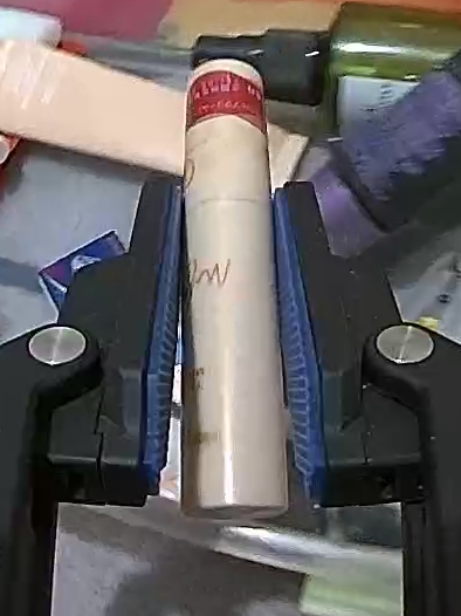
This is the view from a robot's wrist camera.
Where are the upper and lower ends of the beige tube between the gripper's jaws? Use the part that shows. <227, 60> and <233, 519>
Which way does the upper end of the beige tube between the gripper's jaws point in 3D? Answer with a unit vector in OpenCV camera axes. [-0.01, -0.94, 0.35]
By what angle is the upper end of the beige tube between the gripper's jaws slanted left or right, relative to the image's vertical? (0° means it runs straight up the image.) Left by 1 degree
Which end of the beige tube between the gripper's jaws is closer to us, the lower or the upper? Lower
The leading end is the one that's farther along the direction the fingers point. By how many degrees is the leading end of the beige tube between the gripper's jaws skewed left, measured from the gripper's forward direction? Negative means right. 0
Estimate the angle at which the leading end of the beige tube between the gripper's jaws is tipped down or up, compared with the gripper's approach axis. Up by 33 degrees
